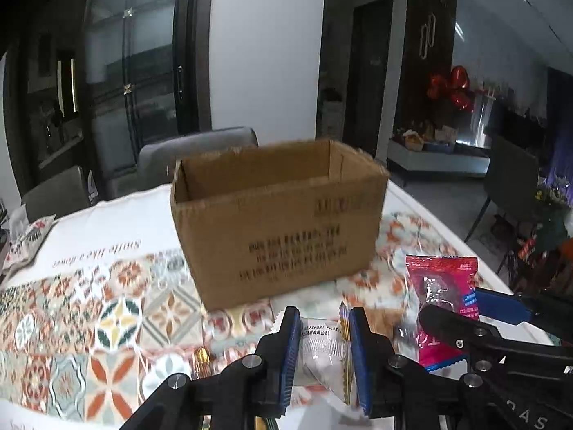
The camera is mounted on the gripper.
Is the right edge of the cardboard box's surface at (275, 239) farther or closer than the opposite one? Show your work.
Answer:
Normal (right, down, forward): (0.30, 0.52, -0.80)
Result: farther
